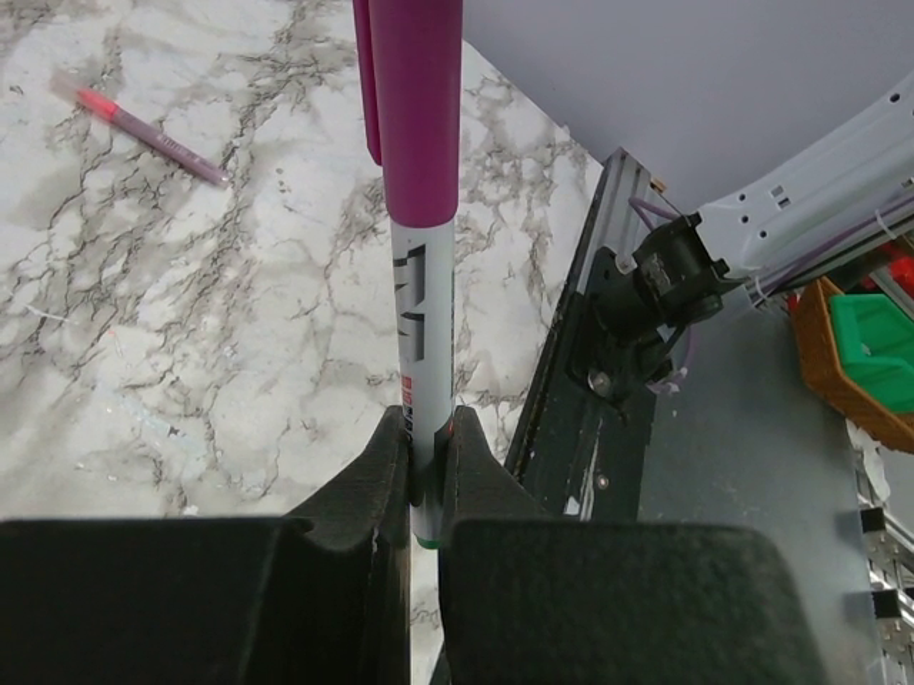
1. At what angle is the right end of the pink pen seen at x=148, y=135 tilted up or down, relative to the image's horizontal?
31° down
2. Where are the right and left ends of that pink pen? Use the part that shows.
x=227, y=183 and x=53, y=76
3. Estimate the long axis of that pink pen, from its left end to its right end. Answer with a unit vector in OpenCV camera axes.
x=0.82, y=0.49, z=0.30
